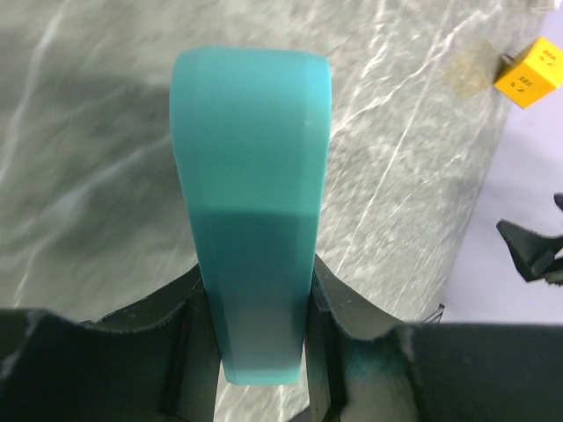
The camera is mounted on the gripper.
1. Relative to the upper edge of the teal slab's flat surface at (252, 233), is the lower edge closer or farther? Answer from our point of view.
Farther.
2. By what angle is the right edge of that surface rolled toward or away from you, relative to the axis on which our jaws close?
4° away from me.
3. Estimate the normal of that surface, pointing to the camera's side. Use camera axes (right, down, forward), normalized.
[0.05, 0.63, -0.77]
